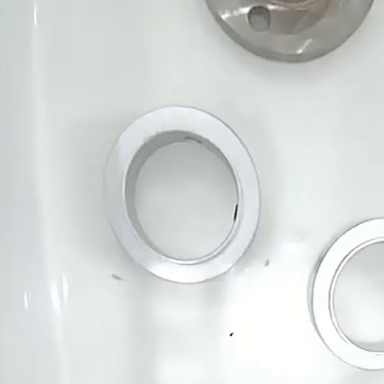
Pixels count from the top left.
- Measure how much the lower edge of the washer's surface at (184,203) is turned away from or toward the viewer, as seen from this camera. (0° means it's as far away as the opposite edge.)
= Toward the viewer by 3°.
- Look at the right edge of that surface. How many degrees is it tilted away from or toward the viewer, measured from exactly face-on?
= Toward the viewer by 5°.
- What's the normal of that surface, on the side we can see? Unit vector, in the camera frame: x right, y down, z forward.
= (-0.07, -0.06, -1.00)
